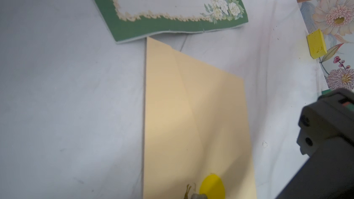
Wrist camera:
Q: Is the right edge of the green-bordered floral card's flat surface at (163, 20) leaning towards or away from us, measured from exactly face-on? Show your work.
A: Normal (right, down, forward): (0.47, -0.32, -0.82)
Result: Away from us
